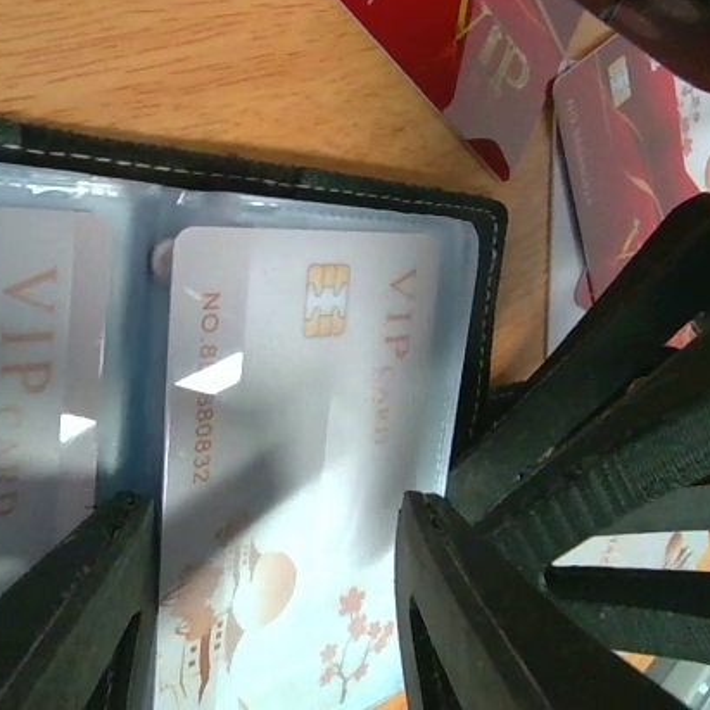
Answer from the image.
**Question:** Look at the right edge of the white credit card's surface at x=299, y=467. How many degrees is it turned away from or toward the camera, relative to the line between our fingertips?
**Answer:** Away by 38 deg

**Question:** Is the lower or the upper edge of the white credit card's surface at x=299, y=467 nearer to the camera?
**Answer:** Upper

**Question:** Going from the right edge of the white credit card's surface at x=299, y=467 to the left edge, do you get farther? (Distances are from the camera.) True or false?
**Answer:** False

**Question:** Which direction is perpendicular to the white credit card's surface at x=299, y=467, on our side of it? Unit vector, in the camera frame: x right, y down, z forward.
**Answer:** (0.70, 0.20, -0.69)

